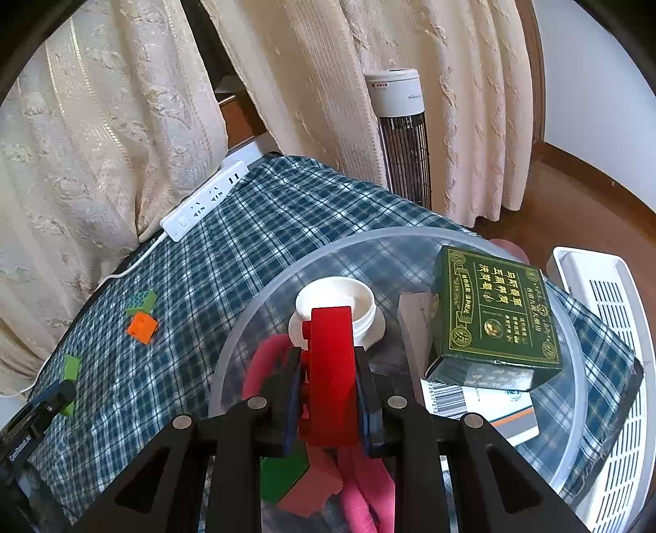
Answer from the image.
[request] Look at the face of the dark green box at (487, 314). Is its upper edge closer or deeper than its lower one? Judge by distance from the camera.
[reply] Deeper.
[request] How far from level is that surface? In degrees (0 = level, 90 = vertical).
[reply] 12°.
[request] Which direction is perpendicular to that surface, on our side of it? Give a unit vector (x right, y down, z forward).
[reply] [-0.09, -0.69, -0.72]
